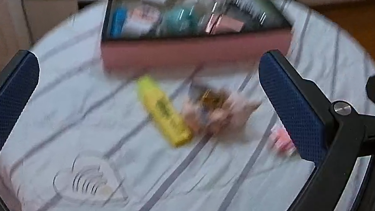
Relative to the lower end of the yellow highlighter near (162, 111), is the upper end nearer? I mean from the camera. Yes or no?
No
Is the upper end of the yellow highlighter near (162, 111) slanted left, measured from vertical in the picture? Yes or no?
Yes
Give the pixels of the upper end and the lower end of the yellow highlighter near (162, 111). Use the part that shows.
(141, 77) and (184, 144)
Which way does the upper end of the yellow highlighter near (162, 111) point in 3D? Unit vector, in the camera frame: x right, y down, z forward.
x=-0.51, y=-0.71, z=0.49
